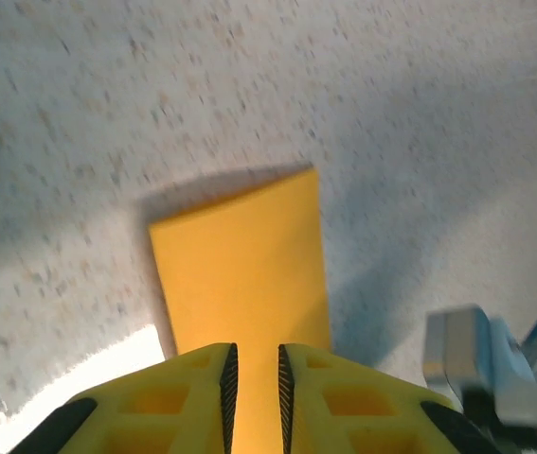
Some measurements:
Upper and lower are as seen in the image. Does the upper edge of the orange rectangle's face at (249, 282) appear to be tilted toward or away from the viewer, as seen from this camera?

toward the viewer

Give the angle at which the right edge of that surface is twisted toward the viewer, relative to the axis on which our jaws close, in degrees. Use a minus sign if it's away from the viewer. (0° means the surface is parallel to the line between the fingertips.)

-42

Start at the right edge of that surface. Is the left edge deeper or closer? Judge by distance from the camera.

closer

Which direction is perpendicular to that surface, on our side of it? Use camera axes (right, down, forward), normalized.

[0.68, 0.15, -0.72]

